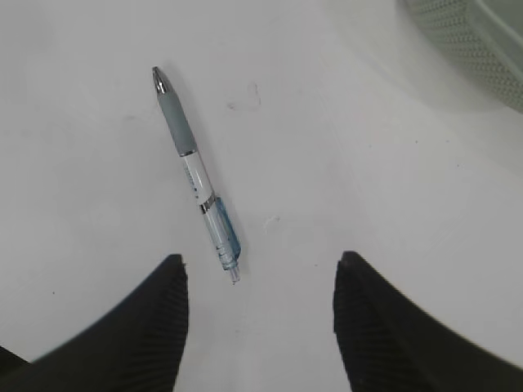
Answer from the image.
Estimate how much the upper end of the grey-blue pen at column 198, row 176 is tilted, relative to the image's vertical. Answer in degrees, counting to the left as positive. 22
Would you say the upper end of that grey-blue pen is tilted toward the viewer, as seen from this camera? Yes
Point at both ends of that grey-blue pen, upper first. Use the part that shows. column 154, row 67 and column 240, row 280
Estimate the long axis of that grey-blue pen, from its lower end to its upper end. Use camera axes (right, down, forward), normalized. x=-0.34, y=-0.91, z=-0.25
